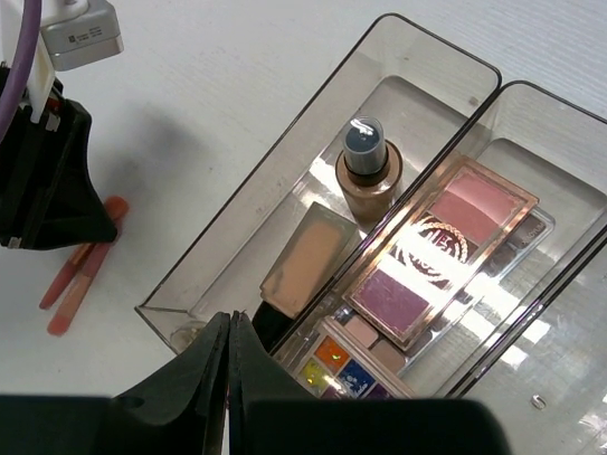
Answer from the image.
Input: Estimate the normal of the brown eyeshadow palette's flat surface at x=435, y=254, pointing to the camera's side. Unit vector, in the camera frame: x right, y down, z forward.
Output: x=-0.25, y=-0.20, z=-0.95
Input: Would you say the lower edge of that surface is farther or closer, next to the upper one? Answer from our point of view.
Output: closer
